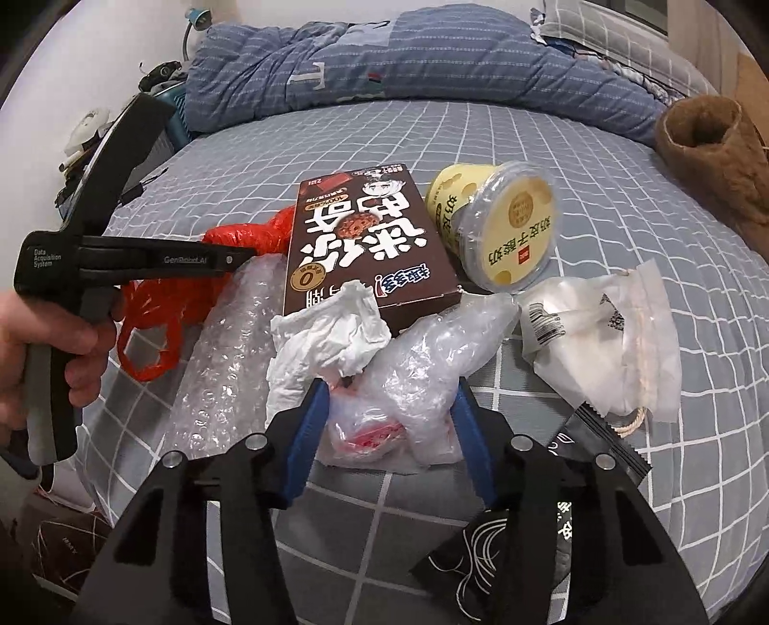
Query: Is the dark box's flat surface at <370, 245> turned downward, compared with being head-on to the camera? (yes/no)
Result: No.
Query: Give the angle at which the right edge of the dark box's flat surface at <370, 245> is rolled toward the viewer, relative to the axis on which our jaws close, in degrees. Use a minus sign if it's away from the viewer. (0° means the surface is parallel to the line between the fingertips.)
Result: 6
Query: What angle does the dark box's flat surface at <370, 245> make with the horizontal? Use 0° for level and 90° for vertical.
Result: 4°.
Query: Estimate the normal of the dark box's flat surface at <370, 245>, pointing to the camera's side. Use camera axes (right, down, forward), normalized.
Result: [-0.12, -0.58, -0.81]
